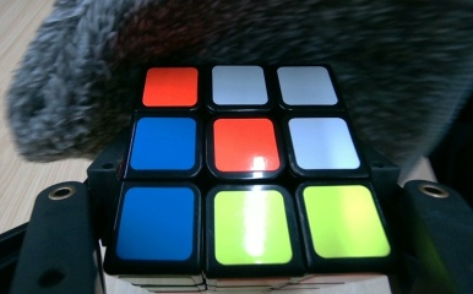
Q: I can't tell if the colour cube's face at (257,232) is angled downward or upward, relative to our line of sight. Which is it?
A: up
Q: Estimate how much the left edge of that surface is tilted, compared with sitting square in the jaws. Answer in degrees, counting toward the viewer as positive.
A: -1
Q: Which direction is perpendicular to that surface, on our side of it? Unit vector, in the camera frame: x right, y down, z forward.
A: [0.06, -0.52, -0.85]
